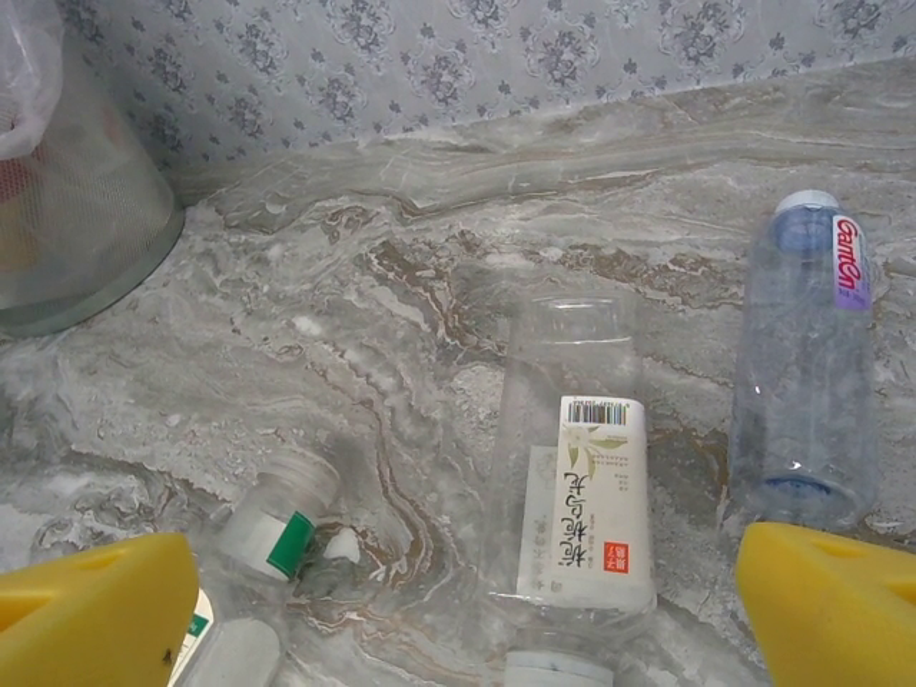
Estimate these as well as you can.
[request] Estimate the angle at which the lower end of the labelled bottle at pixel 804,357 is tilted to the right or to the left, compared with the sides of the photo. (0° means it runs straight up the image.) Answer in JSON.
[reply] {"direction": "left", "degrees": 3}
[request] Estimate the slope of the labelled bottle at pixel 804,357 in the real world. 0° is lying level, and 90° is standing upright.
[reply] 2 degrees
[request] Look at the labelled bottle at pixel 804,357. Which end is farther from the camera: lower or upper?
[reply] Upper
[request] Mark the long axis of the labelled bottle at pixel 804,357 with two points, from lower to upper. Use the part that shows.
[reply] 796,524 and 812,190
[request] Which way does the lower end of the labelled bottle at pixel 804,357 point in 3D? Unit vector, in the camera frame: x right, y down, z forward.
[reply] x=-0.35, y=0.80, z=-0.49
